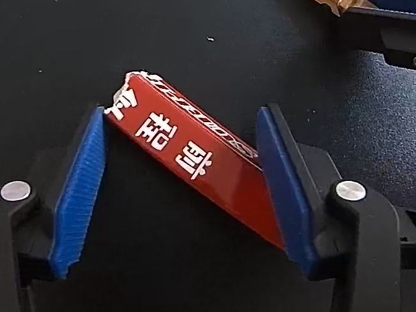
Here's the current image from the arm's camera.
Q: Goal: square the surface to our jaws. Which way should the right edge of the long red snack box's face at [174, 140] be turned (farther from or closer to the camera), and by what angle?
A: turn it 3 degrees farther from the camera
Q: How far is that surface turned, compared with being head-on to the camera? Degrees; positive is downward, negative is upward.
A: -5
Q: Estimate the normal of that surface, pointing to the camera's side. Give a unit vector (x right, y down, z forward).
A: (0.02, -0.04, -1.00)
